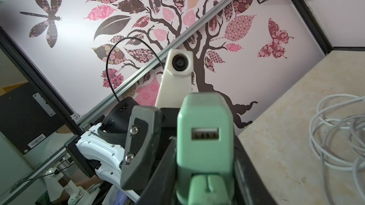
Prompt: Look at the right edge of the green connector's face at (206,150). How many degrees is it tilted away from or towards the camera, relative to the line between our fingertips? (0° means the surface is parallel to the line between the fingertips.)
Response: 1° towards the camera

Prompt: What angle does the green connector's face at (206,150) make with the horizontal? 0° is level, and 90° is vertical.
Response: 80°

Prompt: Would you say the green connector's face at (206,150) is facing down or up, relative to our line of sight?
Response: Down

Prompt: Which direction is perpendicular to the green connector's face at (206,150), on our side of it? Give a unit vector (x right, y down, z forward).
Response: [-0.13, 0.19, -0.97]

